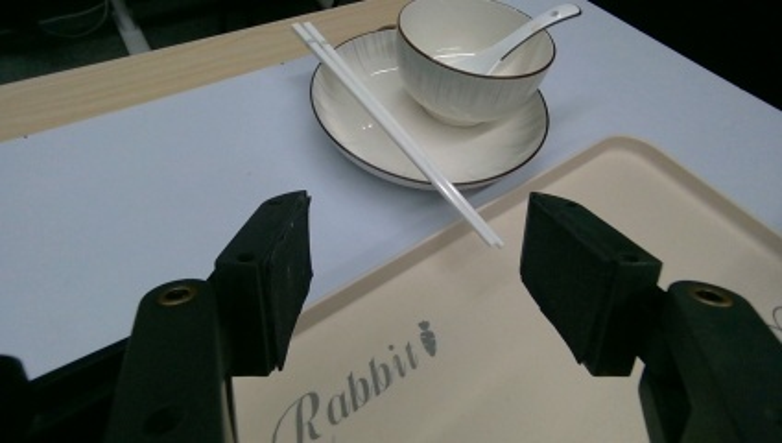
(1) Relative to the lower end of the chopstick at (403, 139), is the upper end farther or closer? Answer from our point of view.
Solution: farther
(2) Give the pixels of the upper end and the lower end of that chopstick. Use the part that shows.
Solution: (297, 21) and (499, 247)
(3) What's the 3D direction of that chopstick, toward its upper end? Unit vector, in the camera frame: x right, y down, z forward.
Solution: (-0.55, -0.72, 0.42)
